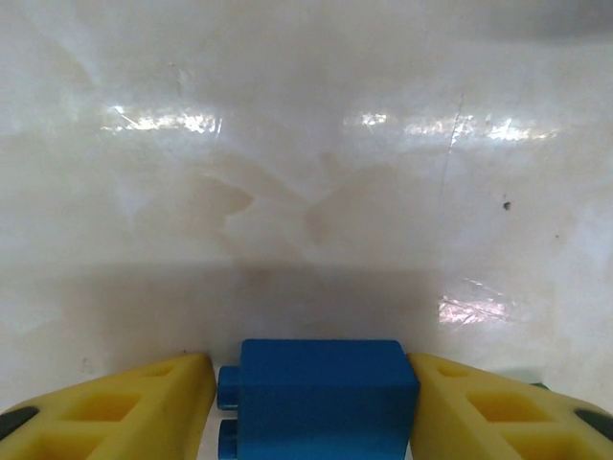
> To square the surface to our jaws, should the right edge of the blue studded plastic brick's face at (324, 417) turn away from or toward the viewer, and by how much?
Turn it 5 deg toward the viewer
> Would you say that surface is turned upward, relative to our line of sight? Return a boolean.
False
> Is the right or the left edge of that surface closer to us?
The left edge
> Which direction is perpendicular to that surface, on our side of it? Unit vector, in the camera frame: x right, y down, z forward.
(0.09, 0.25, -0.96)
